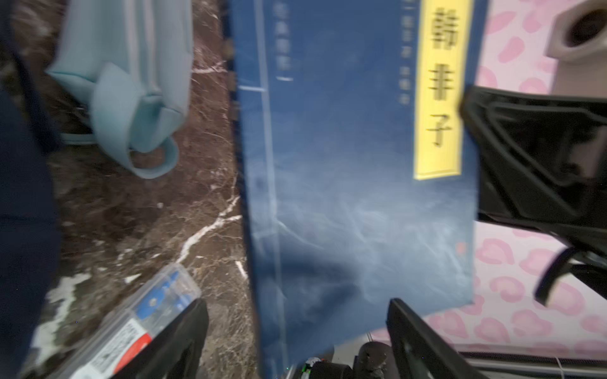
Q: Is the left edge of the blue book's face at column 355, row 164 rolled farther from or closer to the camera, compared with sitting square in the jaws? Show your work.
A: Normal (right, down, forward): x=0.35, y=0.13, z=-0.93
Line between the fingertips: x=1.00, y=0.00, z=0.05
Result: closer to the camera
